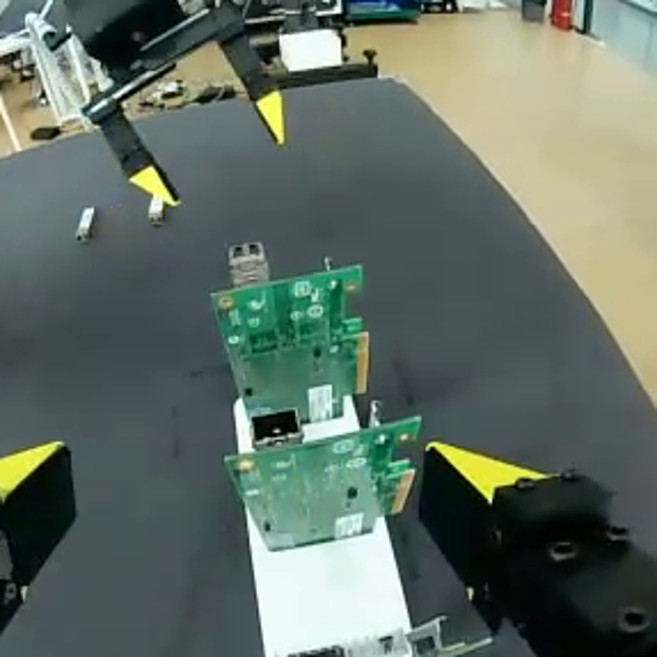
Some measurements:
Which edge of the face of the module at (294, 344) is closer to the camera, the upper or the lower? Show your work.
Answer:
Normal (right, down, forward): (0.24, 0.72, -0.65)
Result: upper
